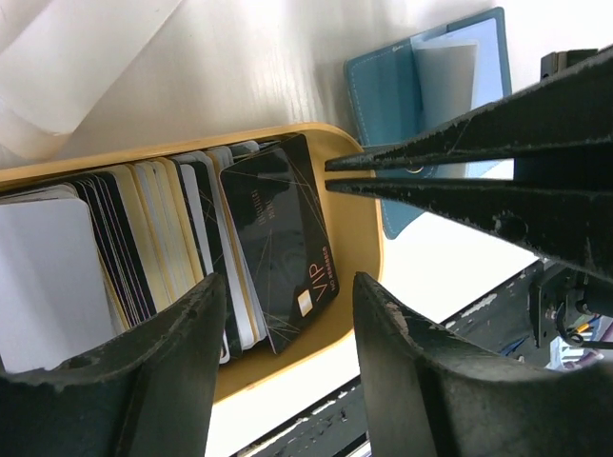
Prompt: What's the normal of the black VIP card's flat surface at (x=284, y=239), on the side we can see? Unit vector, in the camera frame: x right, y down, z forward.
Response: (0.73, 0.08, -0.68)

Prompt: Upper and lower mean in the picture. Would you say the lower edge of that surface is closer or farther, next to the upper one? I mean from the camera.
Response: farther

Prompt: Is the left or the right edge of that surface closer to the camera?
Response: left

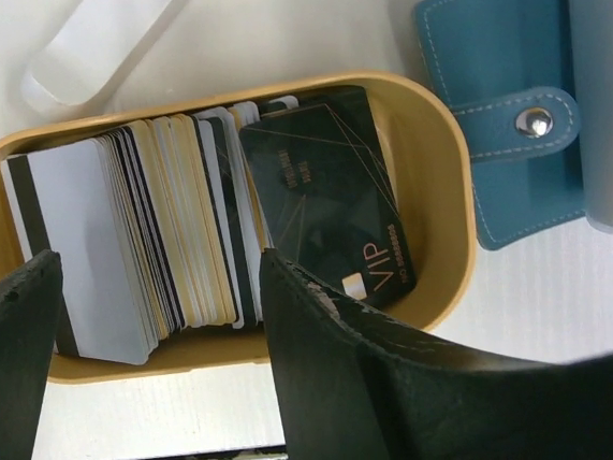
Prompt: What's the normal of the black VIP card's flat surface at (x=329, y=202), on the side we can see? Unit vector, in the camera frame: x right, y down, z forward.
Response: (0.42, 0.16, -0.90)

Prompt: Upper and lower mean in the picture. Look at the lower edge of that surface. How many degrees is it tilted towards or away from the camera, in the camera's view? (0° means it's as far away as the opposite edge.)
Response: 7° away

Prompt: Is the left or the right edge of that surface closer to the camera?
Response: left

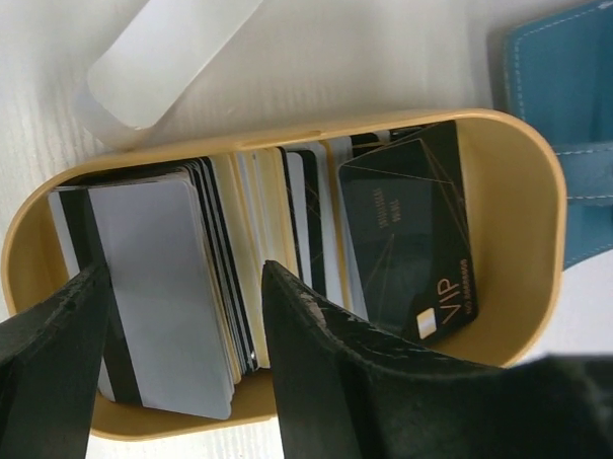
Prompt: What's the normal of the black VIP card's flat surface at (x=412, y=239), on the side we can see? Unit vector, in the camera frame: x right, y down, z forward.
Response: (0.52, 0.22, -0.82)

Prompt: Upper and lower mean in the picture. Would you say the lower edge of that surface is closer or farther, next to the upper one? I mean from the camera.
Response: farther

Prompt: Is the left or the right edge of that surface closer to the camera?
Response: left

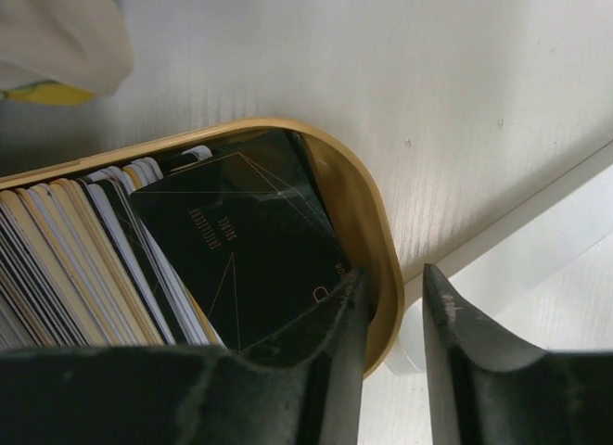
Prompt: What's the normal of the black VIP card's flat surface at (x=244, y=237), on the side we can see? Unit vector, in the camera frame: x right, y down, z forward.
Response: (0.22, 0.09, -0.97)

